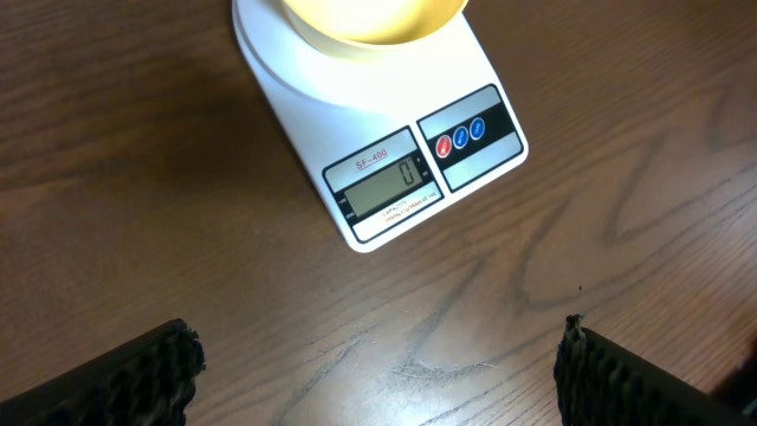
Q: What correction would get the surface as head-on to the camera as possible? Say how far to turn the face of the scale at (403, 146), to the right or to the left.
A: turn it to the left by 18 deg
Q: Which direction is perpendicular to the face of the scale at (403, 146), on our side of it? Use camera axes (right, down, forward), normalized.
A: [0.25, 0.01, -0.97]
